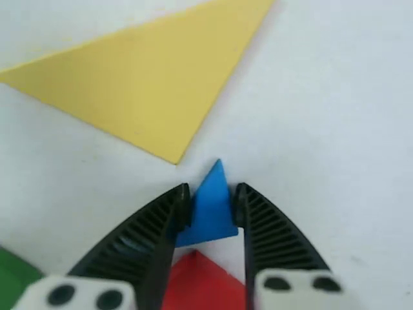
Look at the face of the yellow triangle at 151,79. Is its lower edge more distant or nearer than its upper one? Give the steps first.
Normal (right, down, forward): [-0.07, 0.38, -0.92]
Result: more distant
